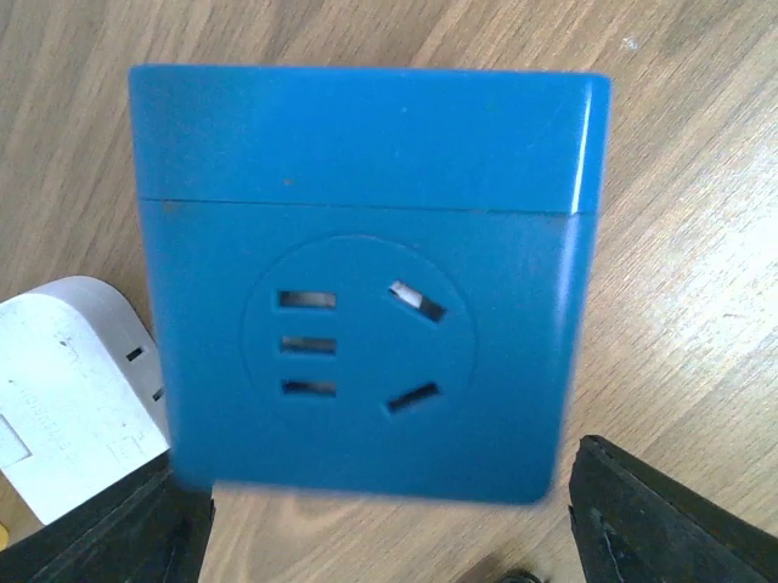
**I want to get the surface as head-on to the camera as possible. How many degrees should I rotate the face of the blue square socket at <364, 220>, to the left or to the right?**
turn it right by 7°

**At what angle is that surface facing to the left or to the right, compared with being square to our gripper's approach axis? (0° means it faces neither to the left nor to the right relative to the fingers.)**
left by 4°

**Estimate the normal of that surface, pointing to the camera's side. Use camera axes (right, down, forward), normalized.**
(-0.07, 0.28, -0.96)

